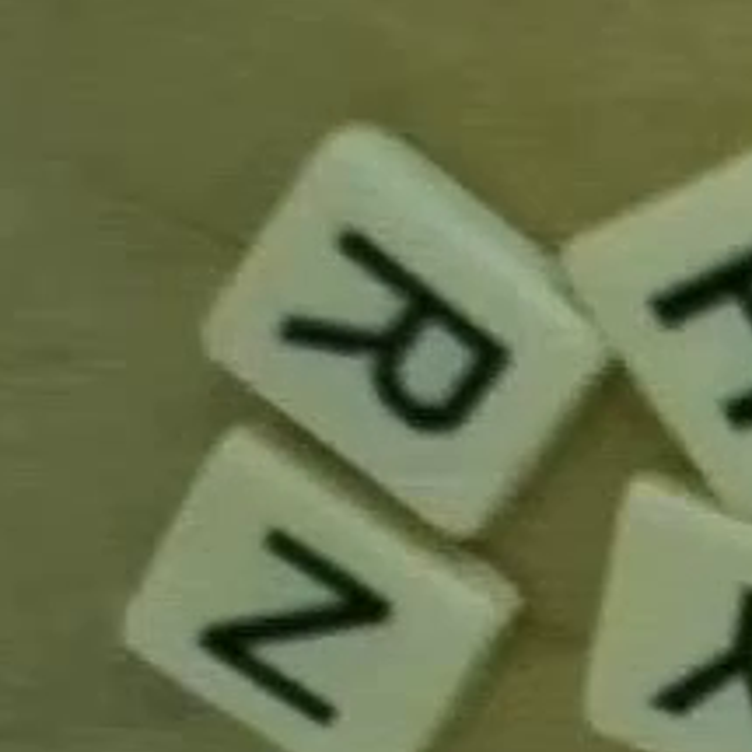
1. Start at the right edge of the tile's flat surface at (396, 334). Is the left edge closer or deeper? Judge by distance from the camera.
Deeper
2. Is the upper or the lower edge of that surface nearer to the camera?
Upper
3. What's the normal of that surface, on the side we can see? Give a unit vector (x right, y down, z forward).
x=-0.54, y=0.28, z=-0.80
